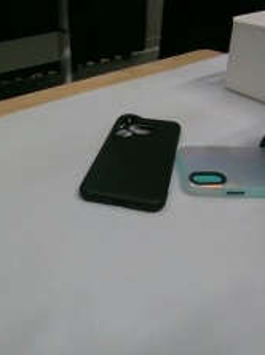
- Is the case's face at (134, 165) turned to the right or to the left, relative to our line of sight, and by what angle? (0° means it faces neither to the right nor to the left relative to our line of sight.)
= 7 degrees to the right.
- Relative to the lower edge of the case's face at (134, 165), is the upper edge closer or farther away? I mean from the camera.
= Farther away.
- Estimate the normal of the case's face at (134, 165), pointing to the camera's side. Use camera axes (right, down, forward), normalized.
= (0.06, -0.82, -0.57)
